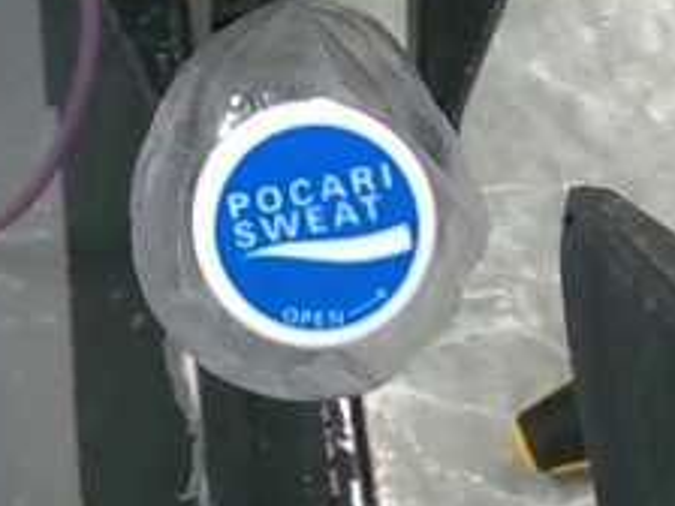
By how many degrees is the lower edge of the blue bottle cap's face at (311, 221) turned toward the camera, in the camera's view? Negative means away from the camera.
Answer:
-3
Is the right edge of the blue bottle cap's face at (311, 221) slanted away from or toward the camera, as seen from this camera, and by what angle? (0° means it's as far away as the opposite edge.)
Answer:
2° away
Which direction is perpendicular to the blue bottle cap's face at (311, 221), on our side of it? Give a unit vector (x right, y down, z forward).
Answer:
[0.06, 0.07, -1.00]
